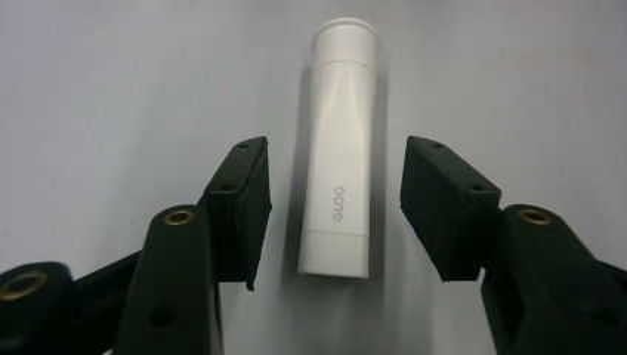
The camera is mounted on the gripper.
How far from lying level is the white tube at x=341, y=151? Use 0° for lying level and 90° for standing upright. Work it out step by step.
Ends: lower x=337, y=275; upper x=345, y=18
Axis, upper to lower (right, down, forward): (-0.06, 0.94, -0.34)
Up: (-0.01, -0.37, -0.93)
Result: 2 degrees

